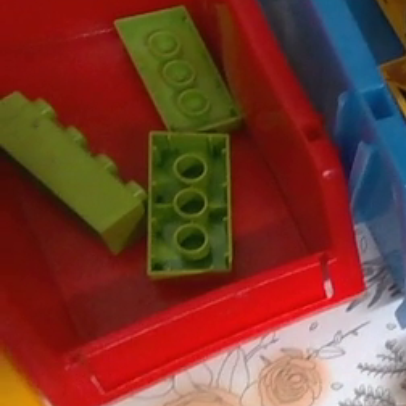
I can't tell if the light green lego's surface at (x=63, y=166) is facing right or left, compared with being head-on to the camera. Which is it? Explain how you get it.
Normal (right, down, forward): [-0.07, -0.37, -0.93]
Result: left
